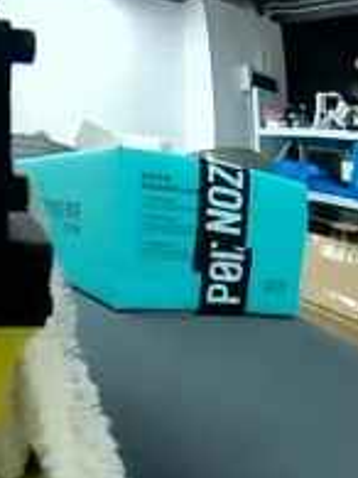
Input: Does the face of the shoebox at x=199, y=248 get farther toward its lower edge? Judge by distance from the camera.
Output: Yes.
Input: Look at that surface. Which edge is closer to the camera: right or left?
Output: The left edge.
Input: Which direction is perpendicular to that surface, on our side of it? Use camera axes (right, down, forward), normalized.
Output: x=0.53, y=0.13, z=-0.84
